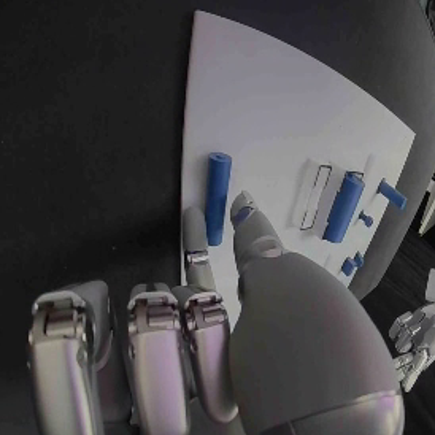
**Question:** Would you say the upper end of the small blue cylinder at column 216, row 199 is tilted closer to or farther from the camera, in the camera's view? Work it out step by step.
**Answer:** Ends: upper column 220, row 153; lower column 213, row 245
Axis, lower to upper (right, down, forward): [0.07, -0.84, -0.54]
Result: Closer to the camera.

